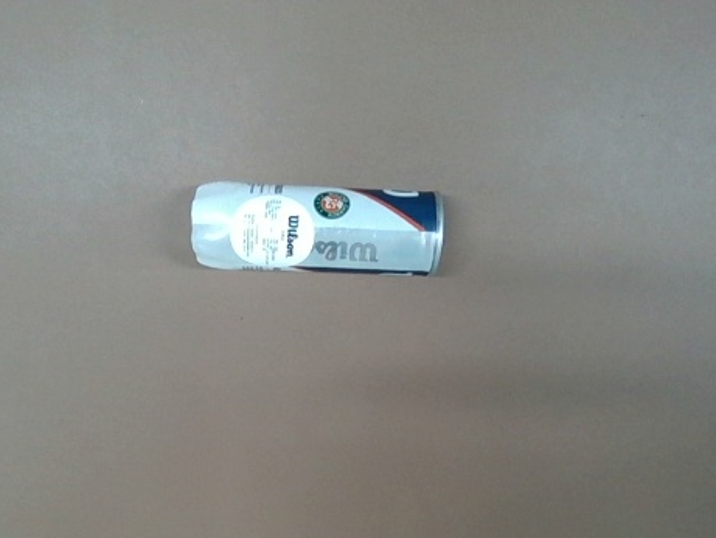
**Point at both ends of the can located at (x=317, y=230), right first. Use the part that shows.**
(x=443, y=235) and (x=191, y=226)

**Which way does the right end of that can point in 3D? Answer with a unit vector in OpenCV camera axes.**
[1.00, 0.04, 0.08]

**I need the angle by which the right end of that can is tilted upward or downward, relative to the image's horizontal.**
Down by 2 degrees.

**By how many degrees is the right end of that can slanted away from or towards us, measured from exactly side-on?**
Away by 1 degree.

